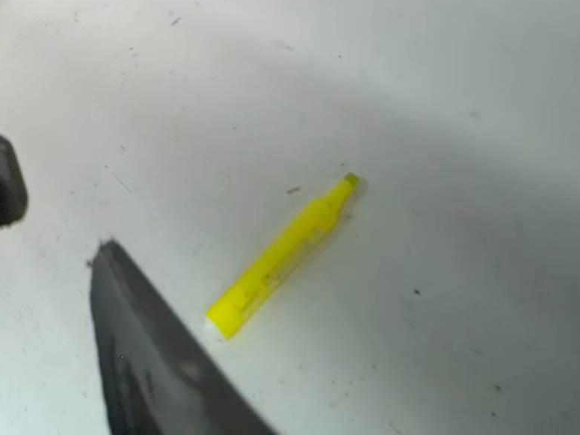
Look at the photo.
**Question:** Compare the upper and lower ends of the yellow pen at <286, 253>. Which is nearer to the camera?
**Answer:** the lower end

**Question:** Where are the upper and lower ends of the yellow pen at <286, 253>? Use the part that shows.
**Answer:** <357, 176> and <216, 327>

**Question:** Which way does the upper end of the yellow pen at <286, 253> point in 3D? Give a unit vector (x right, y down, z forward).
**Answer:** x=0.65, y=-0.71, z=0.28

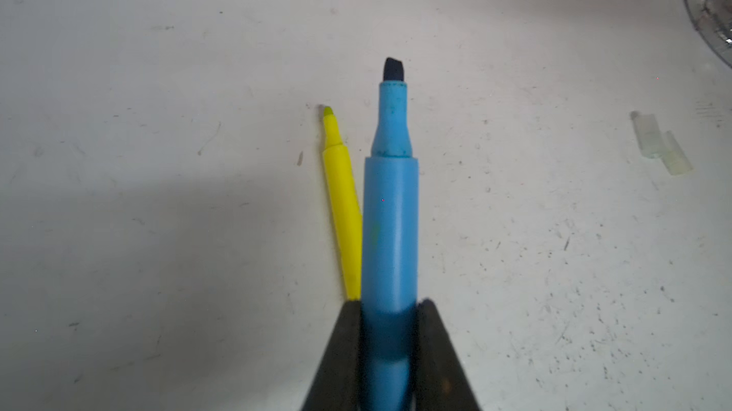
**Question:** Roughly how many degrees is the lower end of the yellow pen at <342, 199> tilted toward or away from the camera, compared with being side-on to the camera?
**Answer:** 12 degrees toward the camera

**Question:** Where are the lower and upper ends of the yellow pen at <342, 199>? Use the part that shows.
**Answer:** <357, 300> and <328, 107>

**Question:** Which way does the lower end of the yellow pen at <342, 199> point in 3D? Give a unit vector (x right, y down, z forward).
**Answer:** x=0.19, y=0.97, z=-0.16

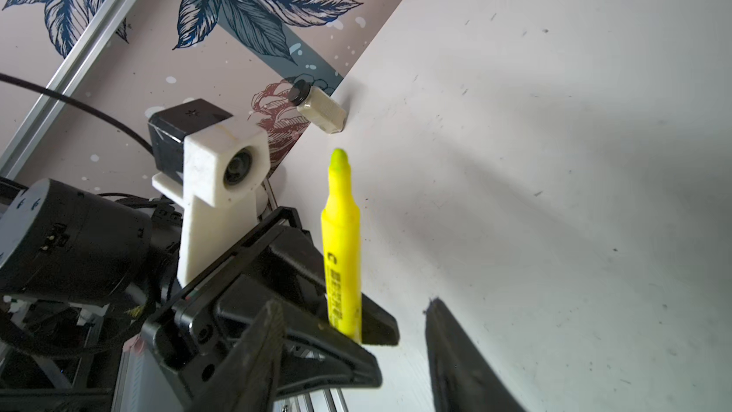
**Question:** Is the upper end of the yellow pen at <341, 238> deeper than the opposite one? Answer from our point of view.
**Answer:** no

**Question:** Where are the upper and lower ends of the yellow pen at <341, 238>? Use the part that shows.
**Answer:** <339, 148> and <343, 343>

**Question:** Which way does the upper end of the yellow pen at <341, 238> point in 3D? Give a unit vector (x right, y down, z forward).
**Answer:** x=0.02, y=-0.83, z=-0.56

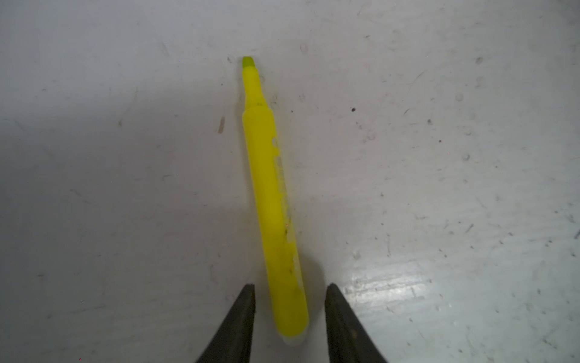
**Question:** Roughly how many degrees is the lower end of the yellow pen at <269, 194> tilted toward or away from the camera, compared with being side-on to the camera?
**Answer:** 0 degrees

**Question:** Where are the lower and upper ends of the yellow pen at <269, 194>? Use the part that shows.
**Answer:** <298, 343> and <243, 57>

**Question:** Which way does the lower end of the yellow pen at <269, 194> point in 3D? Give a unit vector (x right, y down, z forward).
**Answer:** x=0.21, y=0.98, z=-0.04

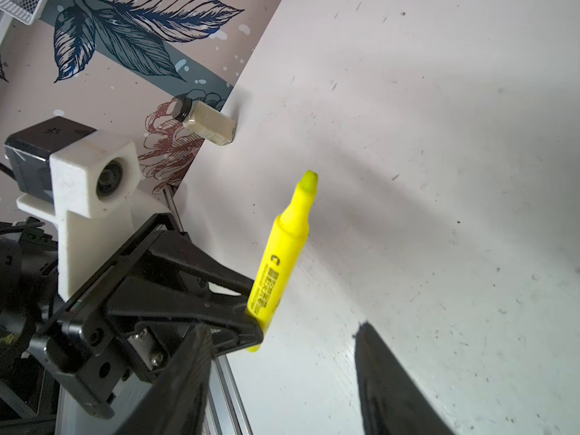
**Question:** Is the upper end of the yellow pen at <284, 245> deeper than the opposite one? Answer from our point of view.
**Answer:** no

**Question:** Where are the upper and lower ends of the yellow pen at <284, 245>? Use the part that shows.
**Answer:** <312, 171> and <254, 328>

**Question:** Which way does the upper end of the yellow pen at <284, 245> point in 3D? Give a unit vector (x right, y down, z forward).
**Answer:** x=0.28, y=-0.73, z=-0.62

